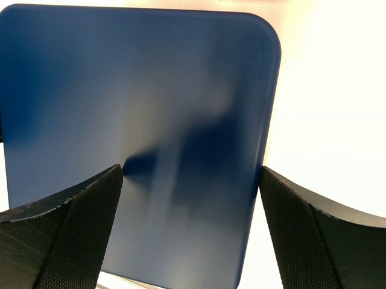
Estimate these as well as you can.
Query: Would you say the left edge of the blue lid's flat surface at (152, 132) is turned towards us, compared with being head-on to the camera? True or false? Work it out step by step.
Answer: Normal (right, down, forward): x=-0.23, y=0.17, z=-0.96
Result: false
